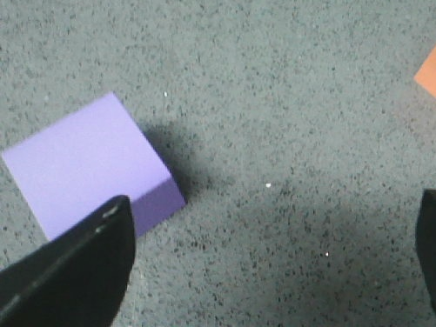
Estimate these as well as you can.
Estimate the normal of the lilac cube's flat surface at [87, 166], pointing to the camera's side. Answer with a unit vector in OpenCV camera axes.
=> [-0.04, -0.32, -0.95]
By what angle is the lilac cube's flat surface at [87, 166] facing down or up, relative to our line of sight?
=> 20 deg up.
